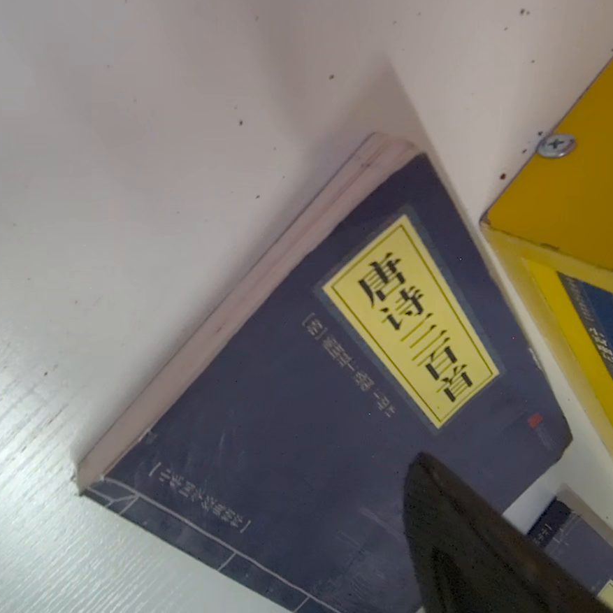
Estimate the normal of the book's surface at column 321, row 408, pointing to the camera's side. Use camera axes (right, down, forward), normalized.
(0.53, 0.46, -0.71)

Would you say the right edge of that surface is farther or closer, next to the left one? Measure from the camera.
farther

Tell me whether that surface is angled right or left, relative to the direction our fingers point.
right

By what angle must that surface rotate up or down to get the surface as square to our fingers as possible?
turn it down by 8°

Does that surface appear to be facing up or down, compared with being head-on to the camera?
down

